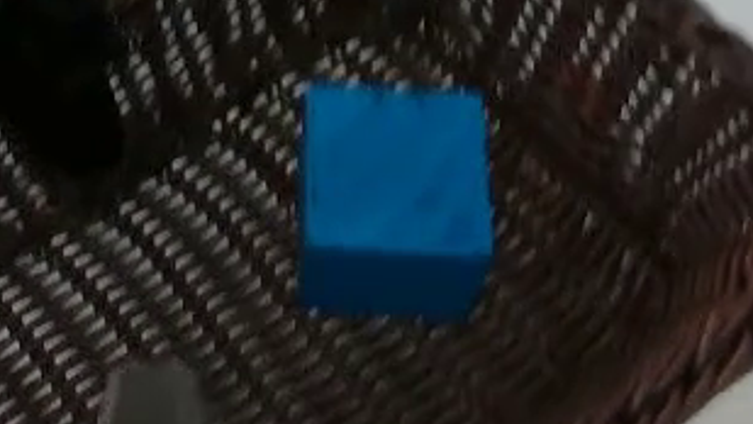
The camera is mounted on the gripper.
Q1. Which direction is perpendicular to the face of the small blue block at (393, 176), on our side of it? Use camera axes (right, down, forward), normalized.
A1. x=0.08, y=-0.51, z=-0.86

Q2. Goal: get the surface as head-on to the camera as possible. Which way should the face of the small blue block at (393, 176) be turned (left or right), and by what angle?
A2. Turn it 6° left

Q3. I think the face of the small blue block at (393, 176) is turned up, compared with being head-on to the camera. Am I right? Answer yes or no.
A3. Yes

